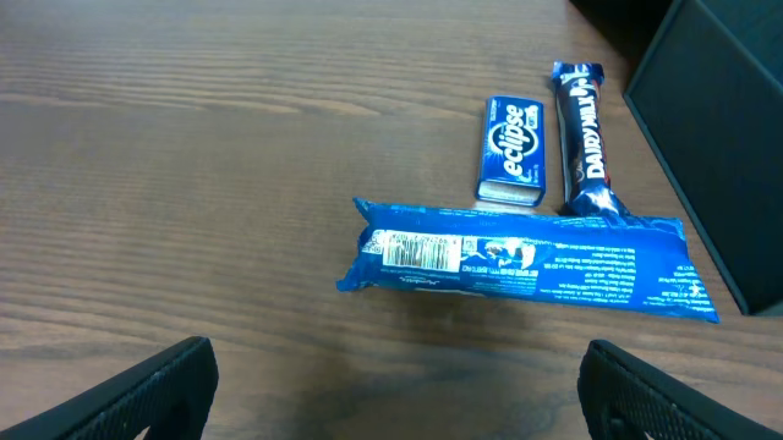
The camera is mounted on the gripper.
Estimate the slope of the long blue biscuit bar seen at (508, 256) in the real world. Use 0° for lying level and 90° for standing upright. 2°.
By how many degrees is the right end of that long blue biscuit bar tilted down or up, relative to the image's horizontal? 5° down.
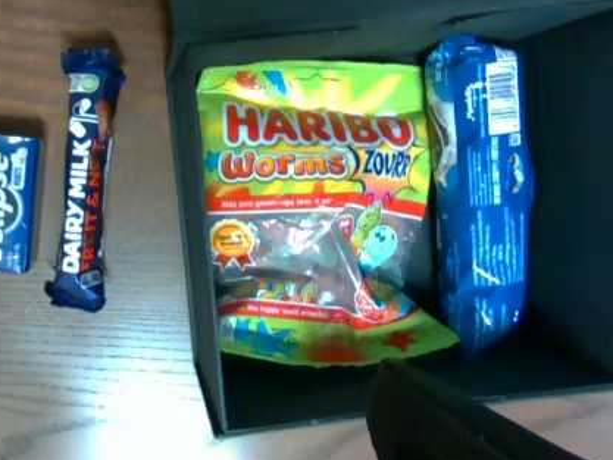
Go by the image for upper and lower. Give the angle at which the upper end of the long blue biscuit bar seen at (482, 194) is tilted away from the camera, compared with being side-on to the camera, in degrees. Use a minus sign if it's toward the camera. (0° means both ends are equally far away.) -9
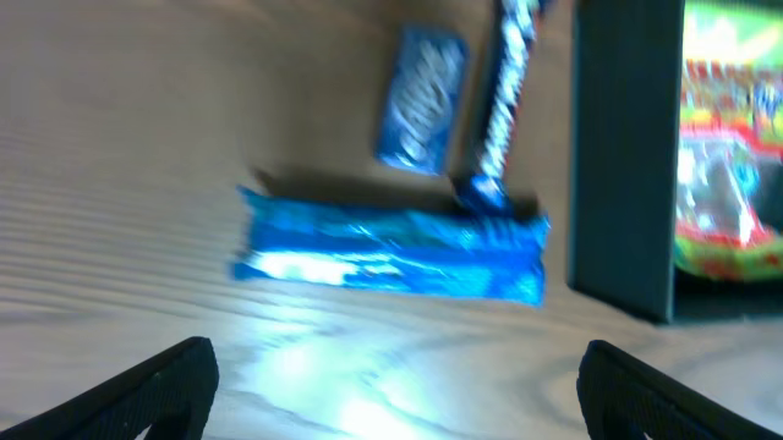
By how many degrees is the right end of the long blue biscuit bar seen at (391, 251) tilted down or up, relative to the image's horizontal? 6° down.
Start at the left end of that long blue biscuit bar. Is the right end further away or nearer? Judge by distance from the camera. Further away.
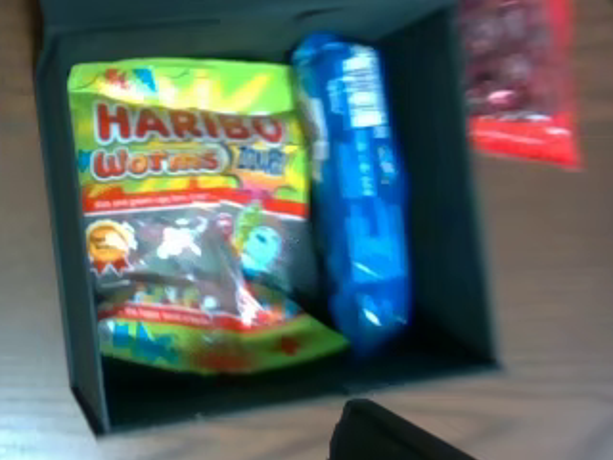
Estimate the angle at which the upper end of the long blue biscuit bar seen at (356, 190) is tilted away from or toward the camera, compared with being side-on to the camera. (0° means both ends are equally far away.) 3° toward.
